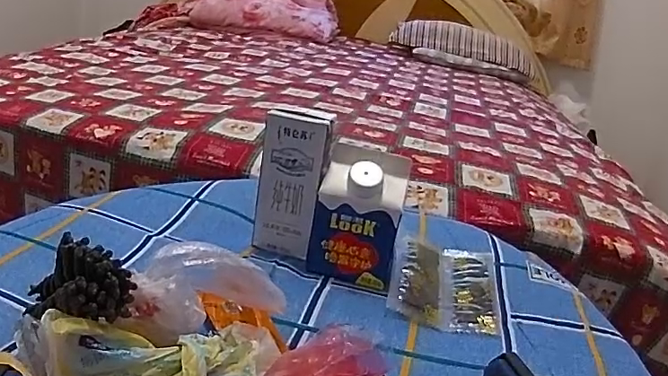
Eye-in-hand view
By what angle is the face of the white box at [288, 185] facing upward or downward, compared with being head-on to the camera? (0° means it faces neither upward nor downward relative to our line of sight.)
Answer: 17 degrees downward
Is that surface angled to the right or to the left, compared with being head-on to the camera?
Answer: To the left
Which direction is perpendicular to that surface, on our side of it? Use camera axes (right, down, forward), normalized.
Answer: x=-0.22, y=0.28, z=-0.93
